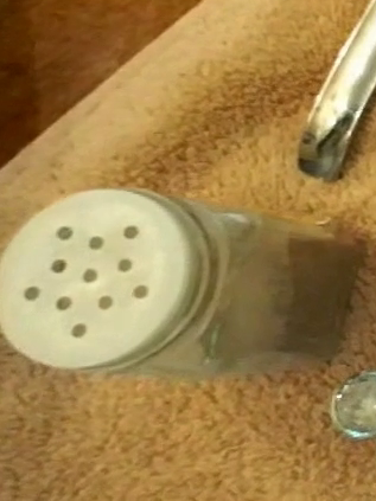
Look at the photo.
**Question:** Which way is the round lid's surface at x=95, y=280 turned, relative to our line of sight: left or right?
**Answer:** left

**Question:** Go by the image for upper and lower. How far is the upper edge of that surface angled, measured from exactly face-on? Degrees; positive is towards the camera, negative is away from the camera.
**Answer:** -5

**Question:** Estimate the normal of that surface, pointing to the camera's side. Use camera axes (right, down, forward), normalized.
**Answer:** x=-0.42, y=-0.10, z=-0.90

